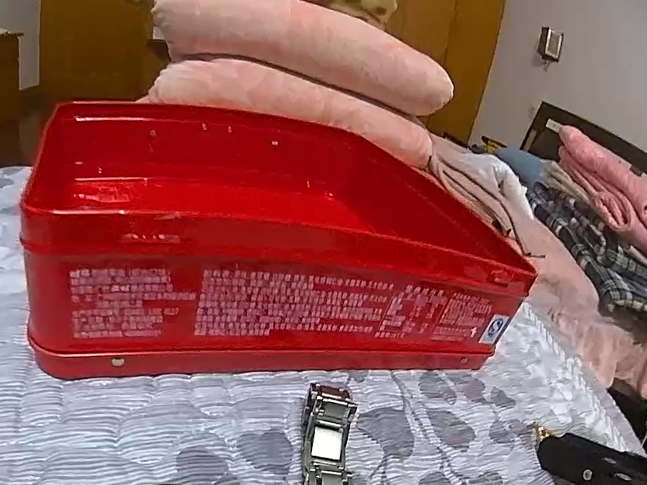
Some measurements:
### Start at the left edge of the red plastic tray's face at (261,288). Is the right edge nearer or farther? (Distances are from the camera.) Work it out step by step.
Normal (right, down, forward): [0.41, 0.47, -0.78]
Result: farther

